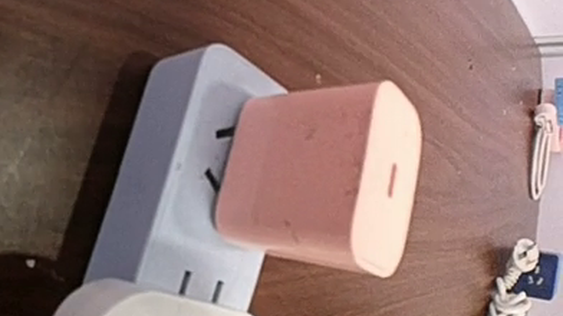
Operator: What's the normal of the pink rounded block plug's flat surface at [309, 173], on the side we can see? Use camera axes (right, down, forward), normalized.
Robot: x=-0.56, y=-0.31, z=-0.77
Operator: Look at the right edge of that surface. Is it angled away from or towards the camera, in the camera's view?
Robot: towards
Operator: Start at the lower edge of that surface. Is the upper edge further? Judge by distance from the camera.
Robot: yes
